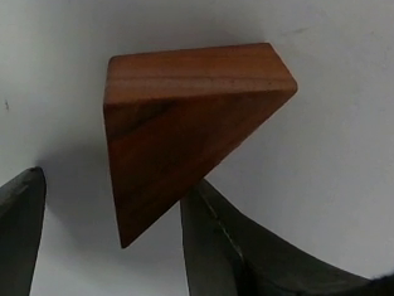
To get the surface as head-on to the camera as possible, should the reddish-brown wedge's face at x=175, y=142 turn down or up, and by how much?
Turn it up by 37 deg.
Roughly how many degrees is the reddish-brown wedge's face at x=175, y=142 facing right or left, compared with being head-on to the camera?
Right by 4 deg.
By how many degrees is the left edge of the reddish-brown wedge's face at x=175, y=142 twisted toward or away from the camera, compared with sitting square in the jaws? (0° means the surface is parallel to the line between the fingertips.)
Away from the camera by 1 deg.
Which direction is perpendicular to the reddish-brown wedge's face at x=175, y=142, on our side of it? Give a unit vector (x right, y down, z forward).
[0.09, 0.61, -0.79]
